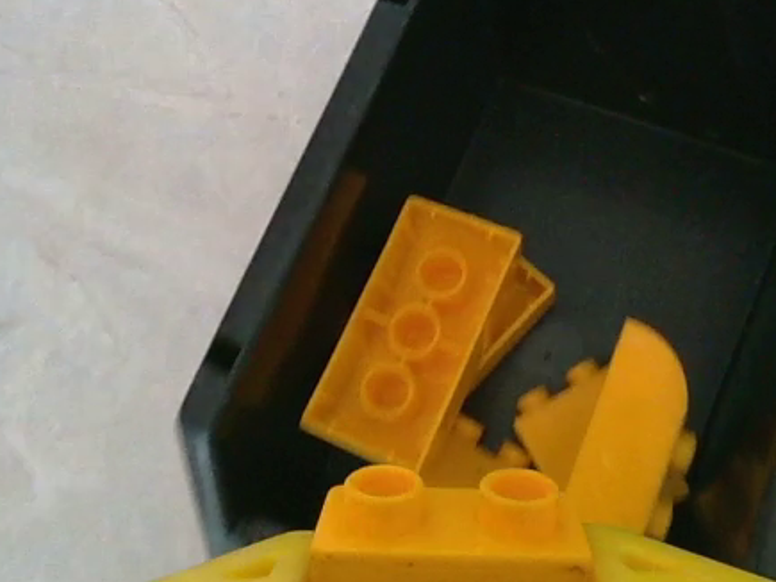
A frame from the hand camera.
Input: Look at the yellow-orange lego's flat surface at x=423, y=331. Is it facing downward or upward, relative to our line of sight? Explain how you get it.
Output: Normal (right, down, forward): [-0.13, -0.20, -0.97]
Result: up
